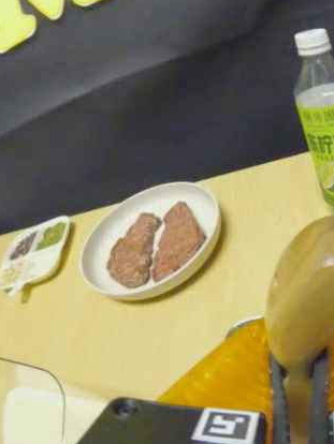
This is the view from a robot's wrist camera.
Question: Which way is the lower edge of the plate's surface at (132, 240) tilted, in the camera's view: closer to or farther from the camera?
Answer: closer

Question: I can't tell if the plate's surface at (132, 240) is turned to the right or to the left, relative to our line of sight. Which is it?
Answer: left

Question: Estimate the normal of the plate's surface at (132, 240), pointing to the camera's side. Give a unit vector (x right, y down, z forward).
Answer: [-0.48, -0.68, -0.56]

